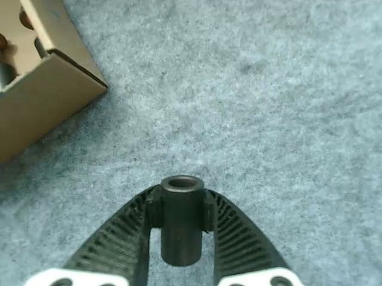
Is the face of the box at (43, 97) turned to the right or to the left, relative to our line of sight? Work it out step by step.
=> Normal (right, down, forward): (0.55, 0.80, -0.23)
Result: right
